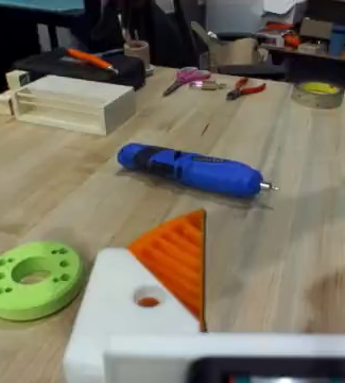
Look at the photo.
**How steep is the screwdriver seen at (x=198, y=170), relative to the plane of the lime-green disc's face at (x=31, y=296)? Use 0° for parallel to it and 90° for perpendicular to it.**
1°

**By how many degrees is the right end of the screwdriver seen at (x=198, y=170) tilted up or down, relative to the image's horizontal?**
Down by 14°

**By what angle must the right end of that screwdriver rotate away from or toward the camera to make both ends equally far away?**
Turn it away from the camera by 23°

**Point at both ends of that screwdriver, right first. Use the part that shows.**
(x=278, y=191) and (x=119, y=150)

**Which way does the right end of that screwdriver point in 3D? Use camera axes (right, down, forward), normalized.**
x=0.88, y=0.25, z=-0.41

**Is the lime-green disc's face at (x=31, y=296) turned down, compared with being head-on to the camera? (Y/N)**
N

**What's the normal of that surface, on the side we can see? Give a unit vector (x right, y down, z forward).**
x=0.00, y=-0.83, z=-0.55

